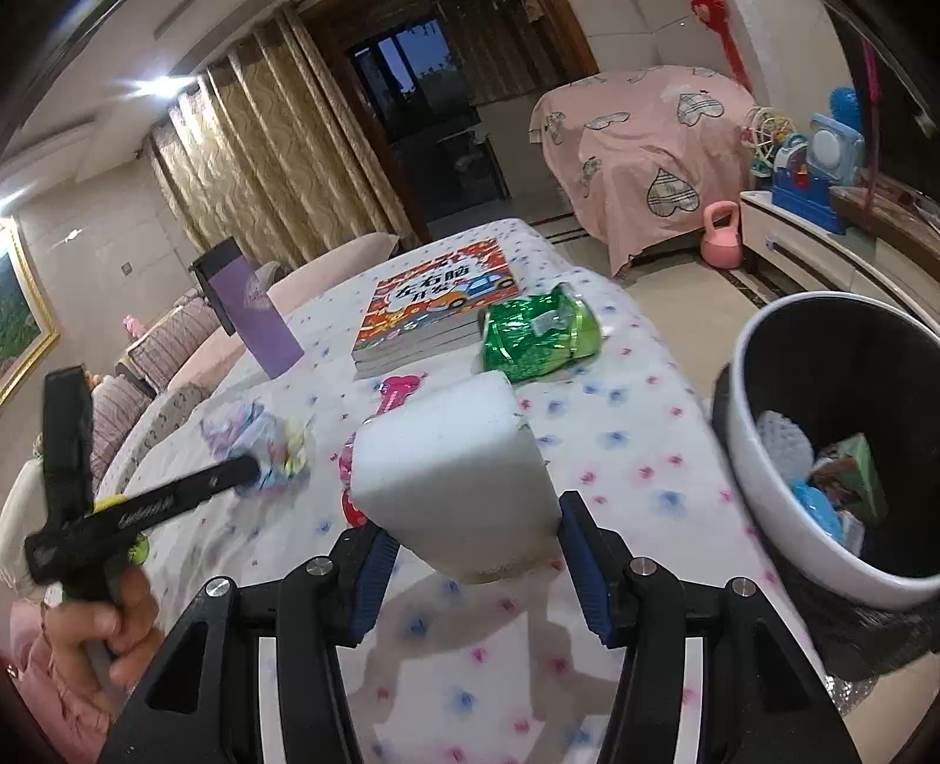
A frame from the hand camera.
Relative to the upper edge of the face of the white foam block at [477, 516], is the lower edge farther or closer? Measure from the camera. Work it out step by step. Normal (right, down, forward): x=0.15, y=0.59, z=-0.79
Result: Farther.
